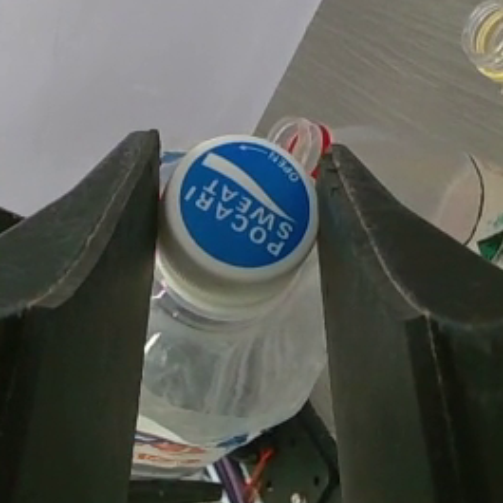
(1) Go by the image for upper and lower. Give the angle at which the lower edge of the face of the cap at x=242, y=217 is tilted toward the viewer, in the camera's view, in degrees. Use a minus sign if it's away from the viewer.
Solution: 19
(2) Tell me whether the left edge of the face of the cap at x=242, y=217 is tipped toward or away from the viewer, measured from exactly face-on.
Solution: Toward.
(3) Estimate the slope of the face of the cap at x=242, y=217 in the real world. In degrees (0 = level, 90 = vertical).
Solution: 66 degrees.
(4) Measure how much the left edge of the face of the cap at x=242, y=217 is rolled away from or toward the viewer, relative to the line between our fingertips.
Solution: 12 degrees toward.
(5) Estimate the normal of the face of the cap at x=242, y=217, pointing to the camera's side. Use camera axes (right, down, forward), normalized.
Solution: [0.21, -0.27, -0.94]
